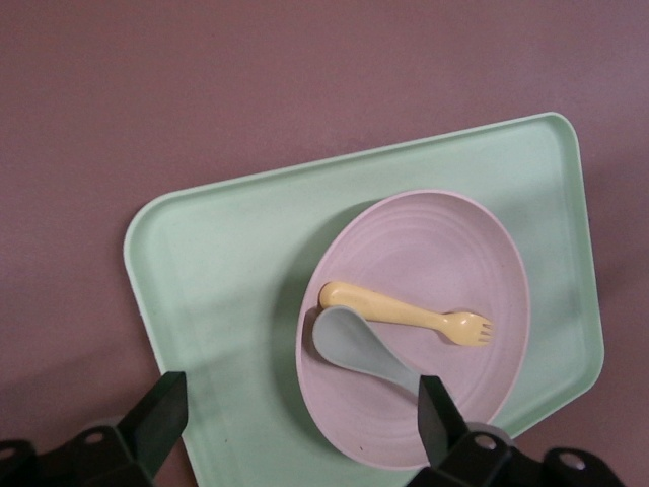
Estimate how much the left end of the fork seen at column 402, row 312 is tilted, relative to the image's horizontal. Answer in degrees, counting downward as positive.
-15
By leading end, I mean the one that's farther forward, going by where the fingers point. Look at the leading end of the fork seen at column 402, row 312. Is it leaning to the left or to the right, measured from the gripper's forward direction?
right
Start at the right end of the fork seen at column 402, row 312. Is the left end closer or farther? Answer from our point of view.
closer
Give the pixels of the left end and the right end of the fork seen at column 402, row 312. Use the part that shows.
column 320, row 289 and column 492, row 336
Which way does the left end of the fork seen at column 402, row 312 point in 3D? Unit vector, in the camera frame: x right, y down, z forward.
(-0.88, -0.29, -0.39)
